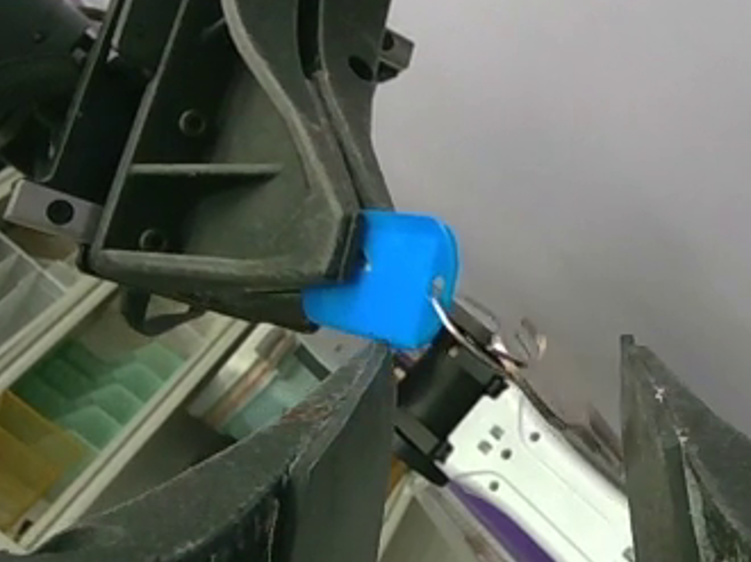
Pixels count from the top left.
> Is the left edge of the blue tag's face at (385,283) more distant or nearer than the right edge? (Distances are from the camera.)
More distant.
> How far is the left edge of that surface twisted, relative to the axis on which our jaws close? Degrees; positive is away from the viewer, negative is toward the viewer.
44
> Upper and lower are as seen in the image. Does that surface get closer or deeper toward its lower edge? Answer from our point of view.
Closer.
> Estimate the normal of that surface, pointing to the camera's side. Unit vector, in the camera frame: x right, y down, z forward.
x=-0.81, y=-0.24, z=-0.54
